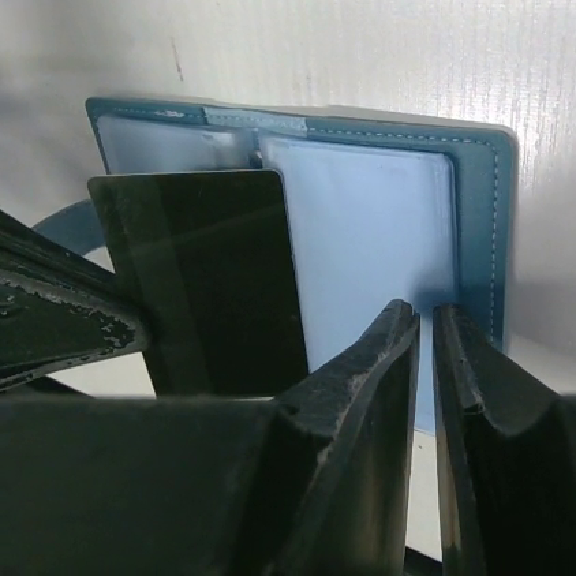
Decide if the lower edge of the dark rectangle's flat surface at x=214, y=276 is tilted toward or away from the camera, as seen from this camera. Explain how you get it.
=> Normal (right, down, forward): x=-0.08, y=0.47, z=-0.88
Result: away
